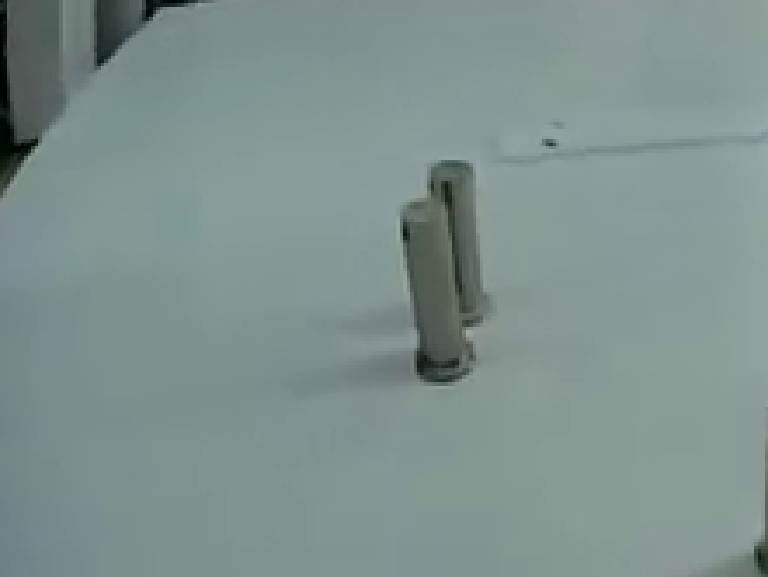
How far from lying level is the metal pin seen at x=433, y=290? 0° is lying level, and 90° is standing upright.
87°

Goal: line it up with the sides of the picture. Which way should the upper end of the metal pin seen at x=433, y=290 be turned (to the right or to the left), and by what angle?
turn it right by 9°

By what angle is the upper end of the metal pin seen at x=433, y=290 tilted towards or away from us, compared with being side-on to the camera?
towards by 30°

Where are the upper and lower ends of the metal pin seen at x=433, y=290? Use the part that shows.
x=421, y=199 and x=450, y=381

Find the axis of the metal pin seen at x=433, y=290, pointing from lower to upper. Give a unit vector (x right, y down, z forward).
x=-0.17, y=-0.86, z=-0.48

